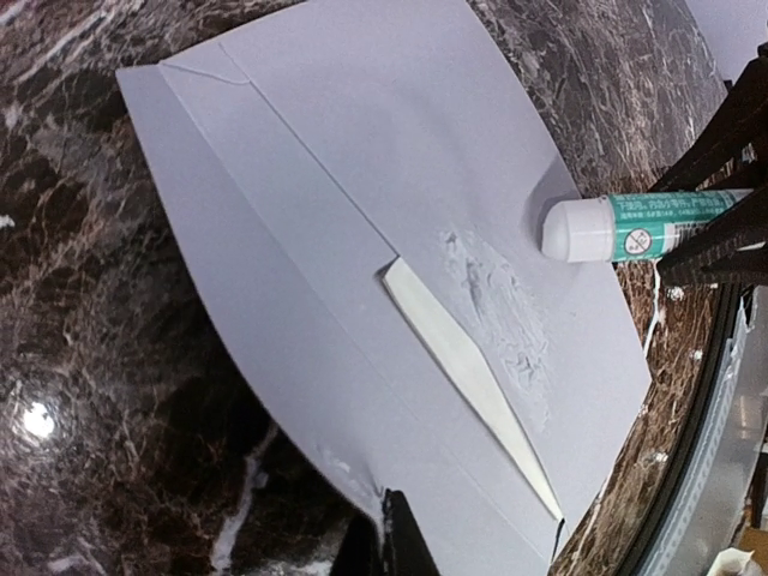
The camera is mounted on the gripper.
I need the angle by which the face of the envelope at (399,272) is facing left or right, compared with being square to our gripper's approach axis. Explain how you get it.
Normal (right, down, forward): (0.50, -0.03, -0.87)
Fingers: (-0.02, -0.40, 0.92)
Result: right by 32°
